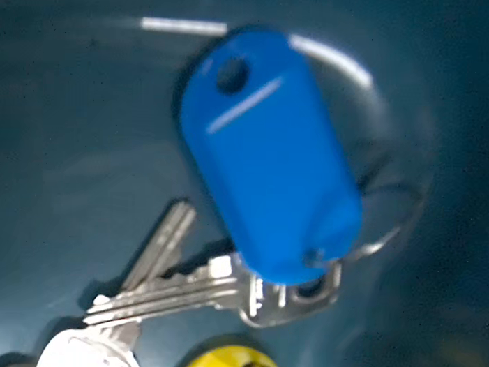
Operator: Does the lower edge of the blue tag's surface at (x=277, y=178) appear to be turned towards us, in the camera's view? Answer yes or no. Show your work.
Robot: Normal (right, down, forward): [0.28, 0.16, -0.95]
Result: No.
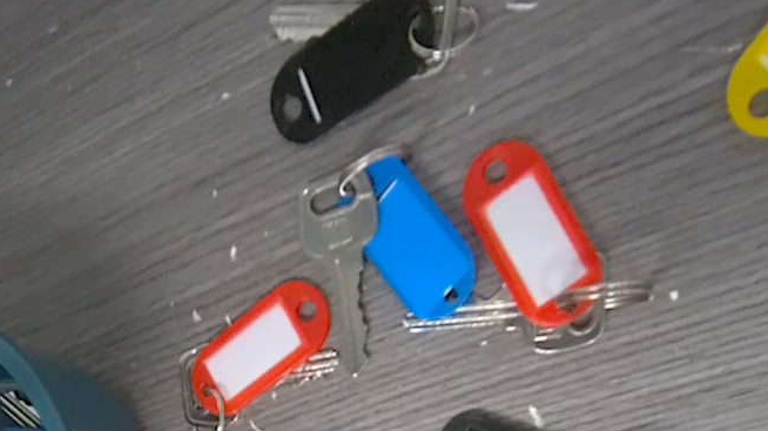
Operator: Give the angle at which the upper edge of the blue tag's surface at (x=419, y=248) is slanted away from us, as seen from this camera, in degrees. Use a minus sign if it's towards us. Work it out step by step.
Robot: Normal (right, down, forward): [-0.30, -0.15, -0.94]
Result: 7
